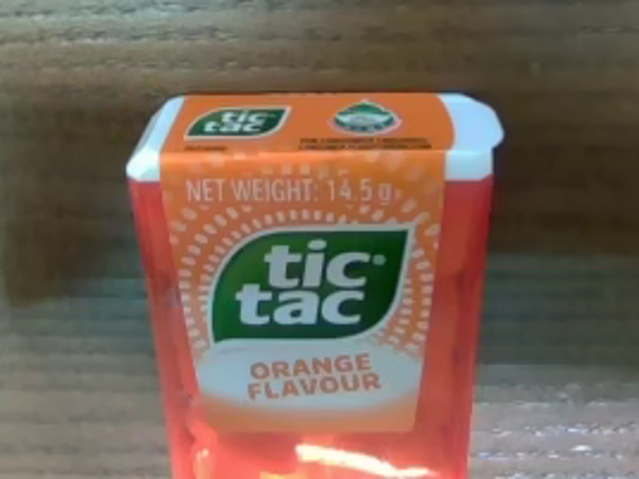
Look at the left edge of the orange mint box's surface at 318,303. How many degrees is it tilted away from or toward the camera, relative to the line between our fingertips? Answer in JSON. {"direction": "toward", "degrees": 3}
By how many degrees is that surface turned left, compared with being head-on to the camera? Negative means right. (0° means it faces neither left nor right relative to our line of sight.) 2
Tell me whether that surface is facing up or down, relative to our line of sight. Down.
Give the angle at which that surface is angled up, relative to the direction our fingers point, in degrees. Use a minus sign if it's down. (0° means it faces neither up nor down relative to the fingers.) 7
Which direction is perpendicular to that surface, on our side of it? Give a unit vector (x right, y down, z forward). [-0.02, 0.54, -0.84]
